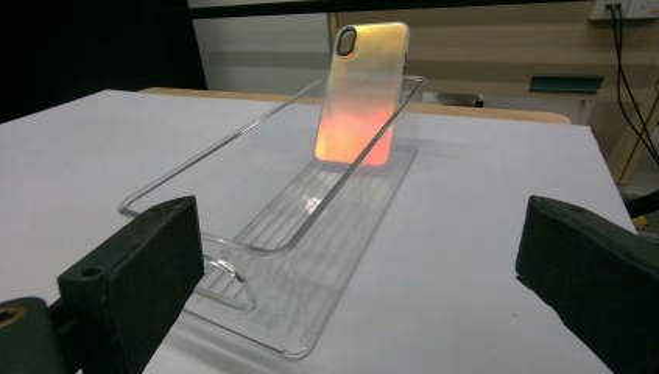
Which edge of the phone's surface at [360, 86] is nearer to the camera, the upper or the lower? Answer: Lower.
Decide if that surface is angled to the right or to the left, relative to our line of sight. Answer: Left.
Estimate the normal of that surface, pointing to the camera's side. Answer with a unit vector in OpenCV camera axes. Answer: [-0.31, -0.17, -0.94]
